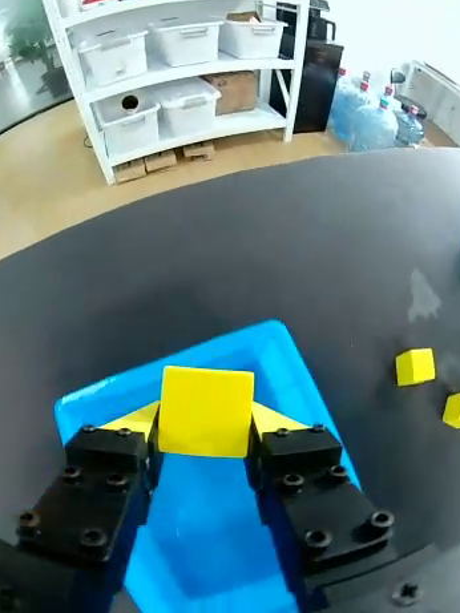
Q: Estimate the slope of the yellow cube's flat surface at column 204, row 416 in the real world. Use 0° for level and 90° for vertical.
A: 10°
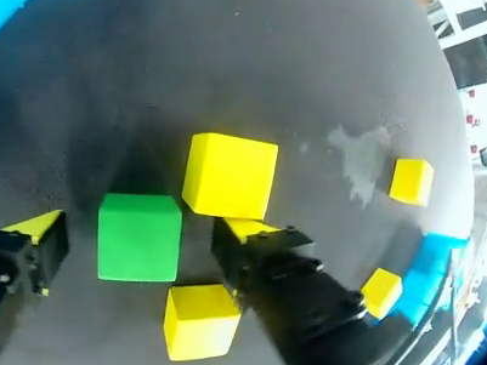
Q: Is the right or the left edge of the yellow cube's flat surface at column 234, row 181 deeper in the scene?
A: right
